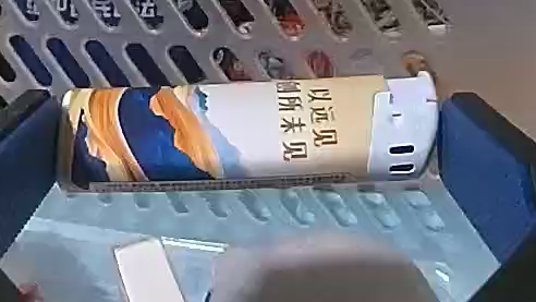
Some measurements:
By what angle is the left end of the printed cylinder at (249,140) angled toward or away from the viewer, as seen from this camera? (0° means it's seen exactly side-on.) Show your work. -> Ends: left (57,139); right (441,132)
Axis, right to left (right, down, forward): [-1.00, 0.02, -0.02]
Result: 0 degrees
